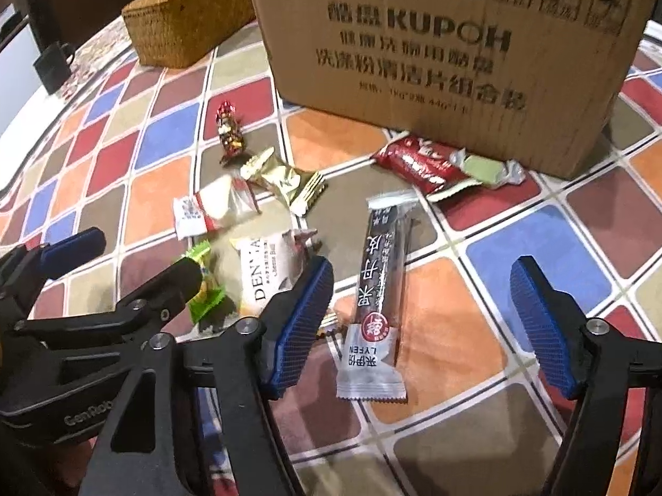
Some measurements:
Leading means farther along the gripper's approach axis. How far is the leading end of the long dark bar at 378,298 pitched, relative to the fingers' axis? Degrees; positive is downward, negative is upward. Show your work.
Ends: upper 393,193; lower 364,402
Axis, lower to upper (right, down, forward): x=0.22, y=-0.89, z=0.39
Fingers: x=0.25, y=-0.47, z=0.85
Result: -36
